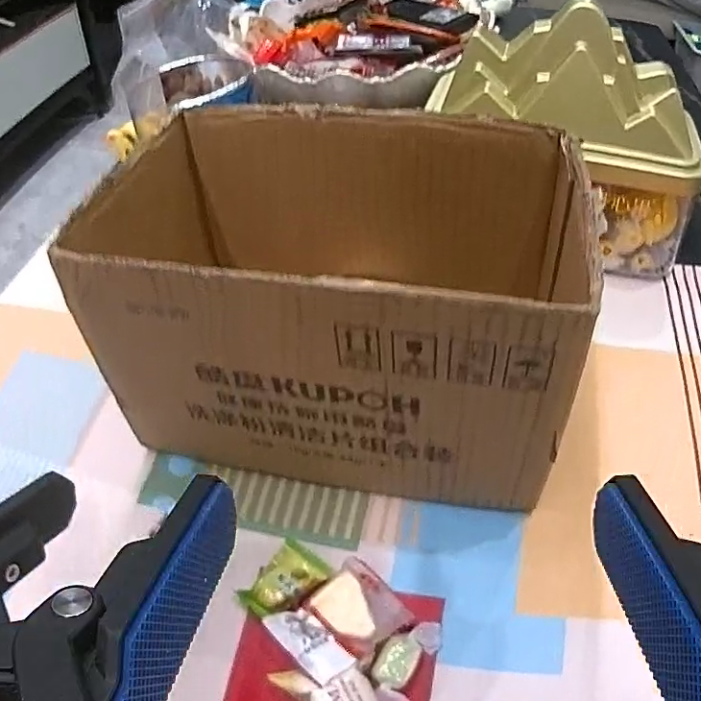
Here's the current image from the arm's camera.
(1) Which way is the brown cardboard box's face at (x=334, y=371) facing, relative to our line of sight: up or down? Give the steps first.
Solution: Normal (right, down, forward): x=-0.24, y=0.73, z=-0.64
Result: down
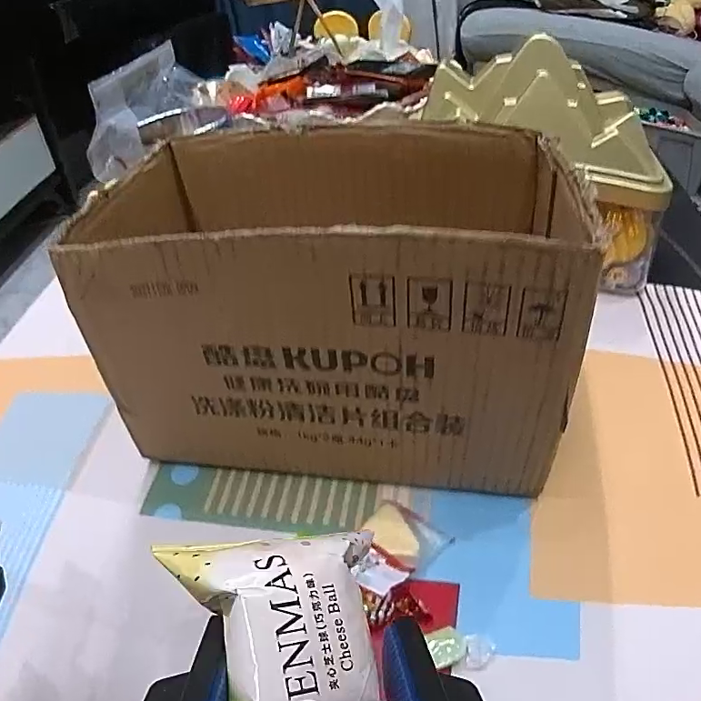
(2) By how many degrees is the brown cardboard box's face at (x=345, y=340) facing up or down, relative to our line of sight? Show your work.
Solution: Normal (right, down, forward): x=-0.17, y=0.65, z=-0.74
Result: 40° down
